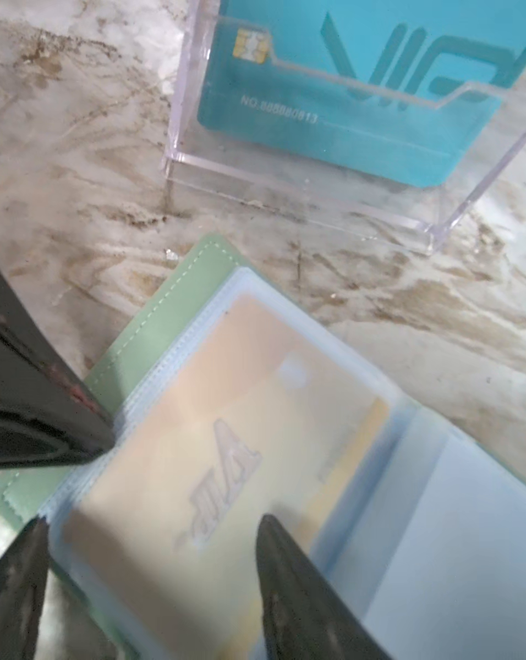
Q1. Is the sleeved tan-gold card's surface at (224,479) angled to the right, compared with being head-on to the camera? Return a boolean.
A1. True

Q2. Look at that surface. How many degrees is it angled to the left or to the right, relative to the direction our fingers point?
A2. 1 degree left.

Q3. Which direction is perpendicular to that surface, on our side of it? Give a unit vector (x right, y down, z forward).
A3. (0.27, -0.30, -0.91)

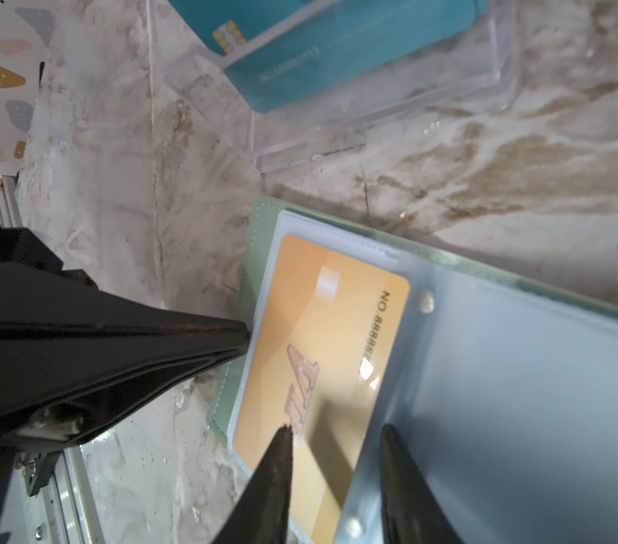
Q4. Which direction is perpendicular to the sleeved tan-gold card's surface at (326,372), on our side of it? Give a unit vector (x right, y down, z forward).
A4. (-0.67, -0.08, -0.74)

